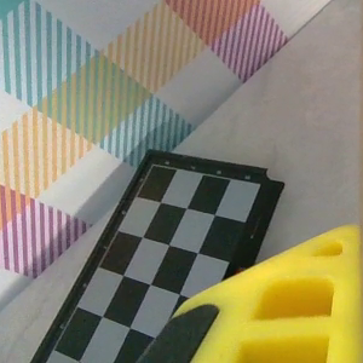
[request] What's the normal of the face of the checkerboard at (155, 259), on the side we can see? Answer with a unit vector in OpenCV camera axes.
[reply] [-0.60, -0.41, -0.69]
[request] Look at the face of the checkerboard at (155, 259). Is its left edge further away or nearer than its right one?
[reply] further away
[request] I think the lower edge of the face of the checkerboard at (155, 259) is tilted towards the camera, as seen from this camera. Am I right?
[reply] yes
